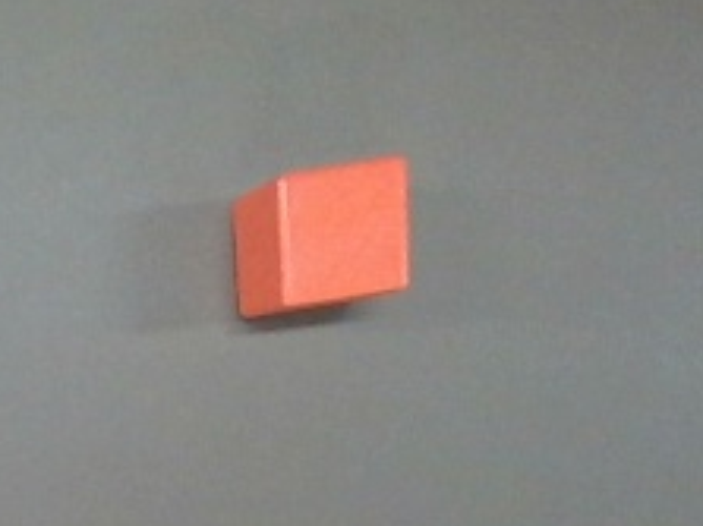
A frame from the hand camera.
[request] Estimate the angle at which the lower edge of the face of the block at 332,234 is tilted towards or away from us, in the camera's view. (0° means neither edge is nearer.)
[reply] towards us by 8 degrees
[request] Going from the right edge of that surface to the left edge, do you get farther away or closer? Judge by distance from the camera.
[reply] closer
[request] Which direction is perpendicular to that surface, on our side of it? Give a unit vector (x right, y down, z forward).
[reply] [0.41, -0.11, -0.90]
